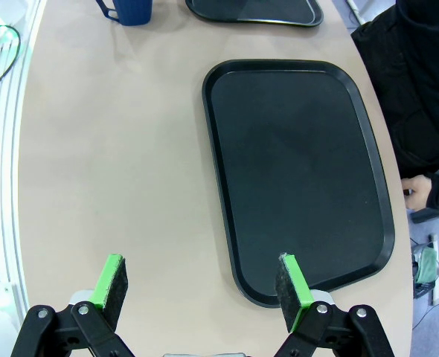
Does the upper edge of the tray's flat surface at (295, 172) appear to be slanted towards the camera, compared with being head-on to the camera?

No.

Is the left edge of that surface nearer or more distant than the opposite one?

Nearer.

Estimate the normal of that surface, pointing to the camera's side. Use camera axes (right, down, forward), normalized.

[0.15, -0.21, -0.97]

